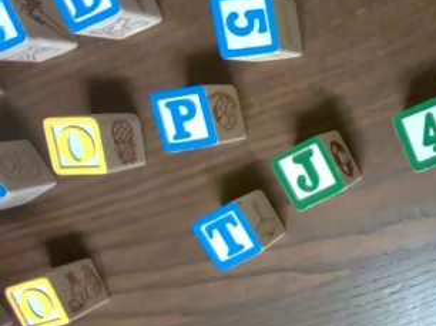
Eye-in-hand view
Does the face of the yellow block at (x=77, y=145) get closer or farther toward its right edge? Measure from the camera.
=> Closer
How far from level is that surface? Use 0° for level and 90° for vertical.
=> 0 degrees
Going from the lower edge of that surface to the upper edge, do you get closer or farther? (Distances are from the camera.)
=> Closer
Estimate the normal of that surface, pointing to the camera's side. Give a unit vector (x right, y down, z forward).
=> [-0.50, 0.16, -0.85]
